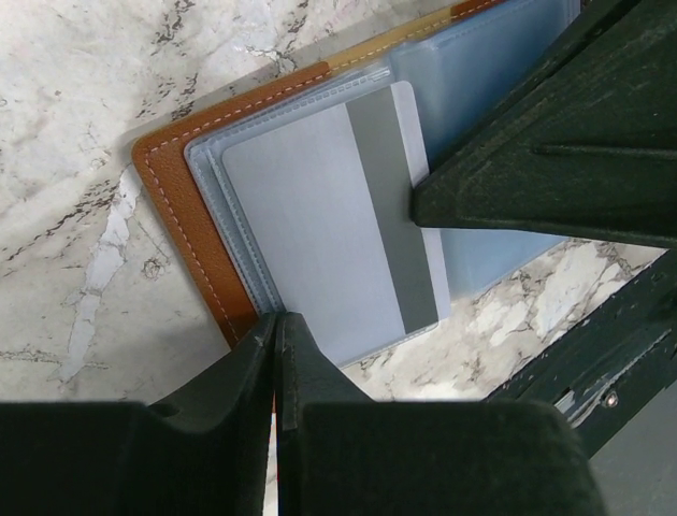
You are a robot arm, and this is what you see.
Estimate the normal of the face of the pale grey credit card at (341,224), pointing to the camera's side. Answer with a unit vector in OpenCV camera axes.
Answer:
x=0.30, y=0.40, z=-0.86
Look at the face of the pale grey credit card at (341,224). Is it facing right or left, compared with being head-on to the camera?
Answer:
Right.
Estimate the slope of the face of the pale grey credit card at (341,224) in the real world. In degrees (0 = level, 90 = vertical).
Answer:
16 deg.
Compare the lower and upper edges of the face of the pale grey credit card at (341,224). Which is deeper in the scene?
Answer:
The lower edge.
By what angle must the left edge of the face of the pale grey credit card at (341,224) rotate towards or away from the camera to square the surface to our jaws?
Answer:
Turn it 13 deg away from the camera.
